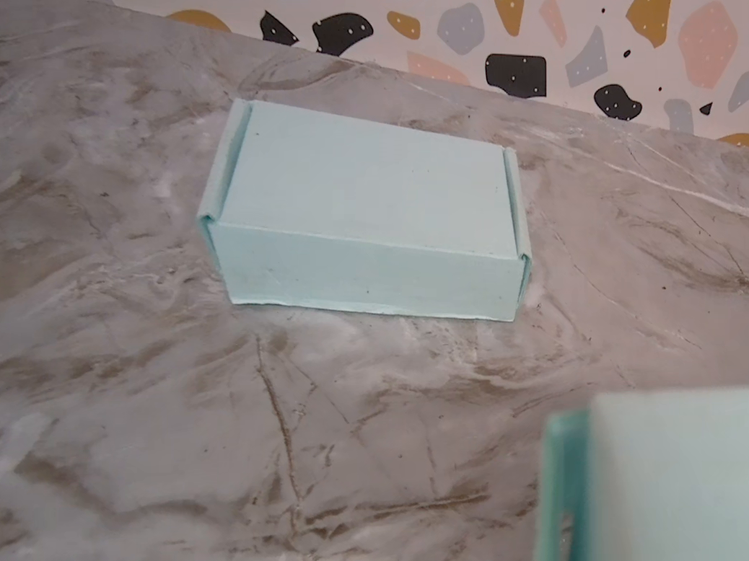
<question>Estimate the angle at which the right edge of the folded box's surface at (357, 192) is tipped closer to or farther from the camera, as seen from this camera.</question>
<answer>closer by 2 degrees</answer>
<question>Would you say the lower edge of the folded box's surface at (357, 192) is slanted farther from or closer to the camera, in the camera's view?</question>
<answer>closer</answer>
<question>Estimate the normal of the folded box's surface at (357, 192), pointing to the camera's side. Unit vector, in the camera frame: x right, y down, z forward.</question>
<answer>(-0.02, -0.74, -0.67)</answer>
